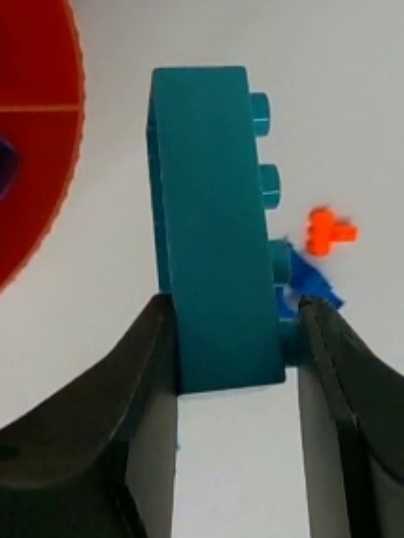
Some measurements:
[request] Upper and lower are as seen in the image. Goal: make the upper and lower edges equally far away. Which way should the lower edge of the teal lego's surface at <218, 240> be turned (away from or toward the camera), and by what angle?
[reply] turn it away from the camera by 14°
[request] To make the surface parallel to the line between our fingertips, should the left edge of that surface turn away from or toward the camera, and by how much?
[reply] turn it away from the camera by 6°
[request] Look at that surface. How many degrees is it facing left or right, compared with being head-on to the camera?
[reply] right by 4°
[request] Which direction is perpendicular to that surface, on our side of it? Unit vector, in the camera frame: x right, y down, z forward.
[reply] x=0.05, y=-0.21, z=-0.98
